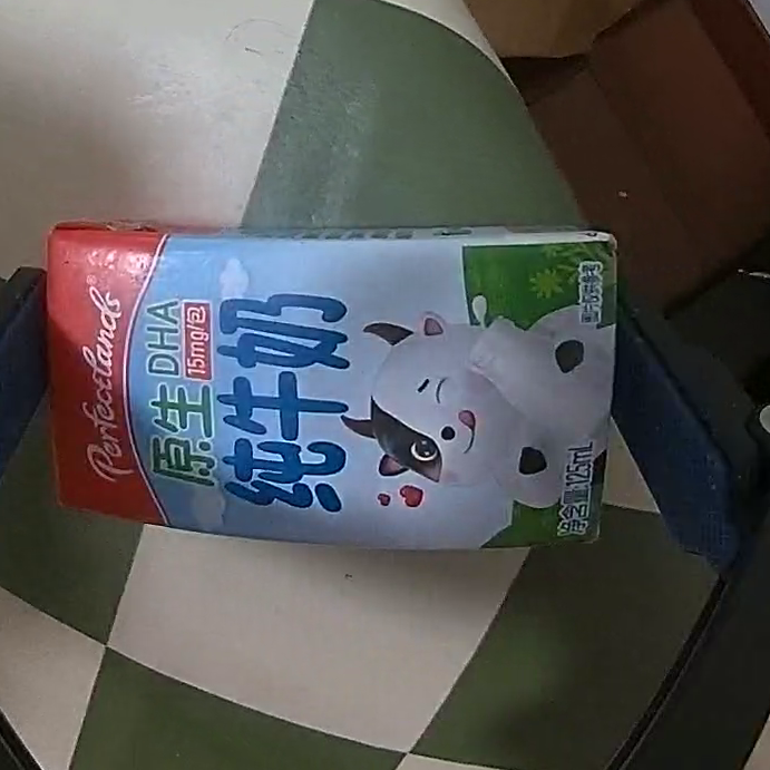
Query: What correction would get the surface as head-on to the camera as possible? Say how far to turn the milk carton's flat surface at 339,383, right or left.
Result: Turn it 6 degrees right.
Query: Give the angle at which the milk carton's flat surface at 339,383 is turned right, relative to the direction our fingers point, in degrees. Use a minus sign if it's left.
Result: -8
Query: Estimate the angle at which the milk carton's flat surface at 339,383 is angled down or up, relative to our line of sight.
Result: 15 degrees down.
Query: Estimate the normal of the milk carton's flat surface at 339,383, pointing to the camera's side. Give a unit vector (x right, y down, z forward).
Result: x=-0.03, y=0.27, z=-0.96
